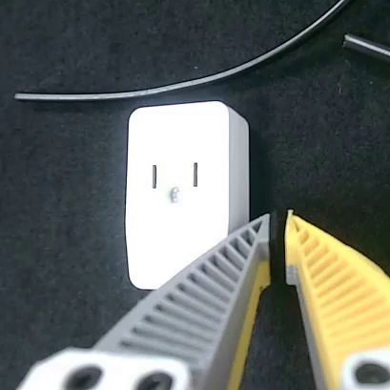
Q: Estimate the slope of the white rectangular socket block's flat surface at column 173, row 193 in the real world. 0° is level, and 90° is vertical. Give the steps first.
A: Normal (right, down, forward): [-0.29, -0.03, -0.96]
Up: [-0.26, 0.01, -0.97]
Result: 3 degrees
